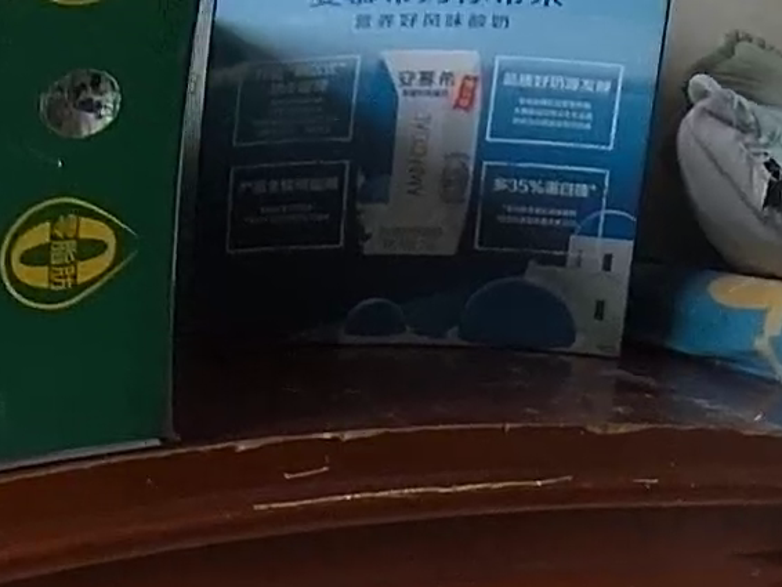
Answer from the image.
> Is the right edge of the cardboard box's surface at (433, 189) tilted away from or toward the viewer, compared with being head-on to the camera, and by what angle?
6 deg toward the viewer
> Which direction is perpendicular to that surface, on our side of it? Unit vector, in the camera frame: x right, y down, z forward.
x=-0.14, y=0.05, z=-0.99
